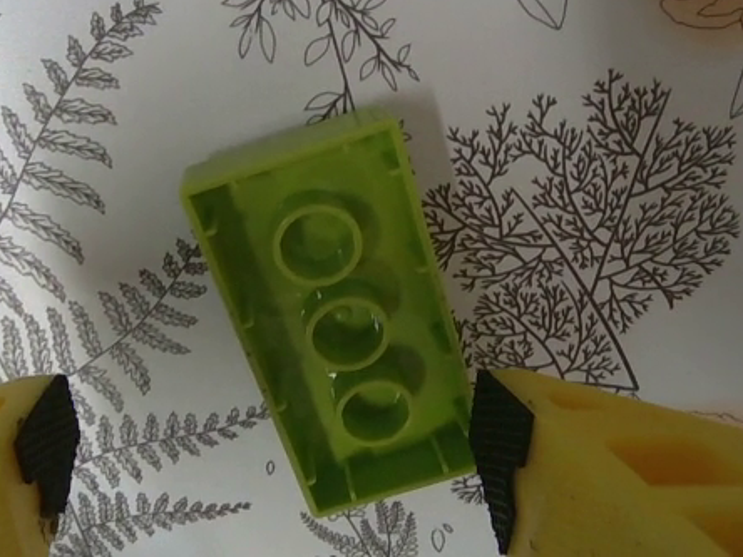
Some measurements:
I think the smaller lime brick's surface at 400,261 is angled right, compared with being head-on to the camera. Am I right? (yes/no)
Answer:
Yes.
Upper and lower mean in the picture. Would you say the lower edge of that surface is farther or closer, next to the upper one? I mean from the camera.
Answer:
Farther.
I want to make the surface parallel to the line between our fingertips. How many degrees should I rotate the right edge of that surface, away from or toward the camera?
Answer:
Turn it toward the camera by 2°.
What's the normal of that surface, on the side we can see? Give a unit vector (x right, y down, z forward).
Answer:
x=0.19, y=0.47, z=-0.86
